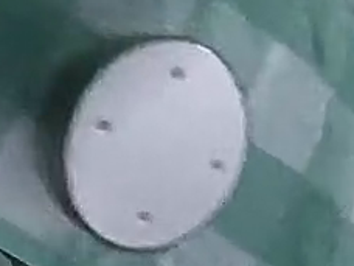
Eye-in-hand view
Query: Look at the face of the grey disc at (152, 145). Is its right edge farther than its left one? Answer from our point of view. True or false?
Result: True.
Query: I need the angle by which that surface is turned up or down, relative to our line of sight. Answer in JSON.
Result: {"direction": "down", "degrees": 10}
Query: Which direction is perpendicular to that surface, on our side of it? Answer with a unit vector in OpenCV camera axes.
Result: (0.47, 0.15, -0.87)
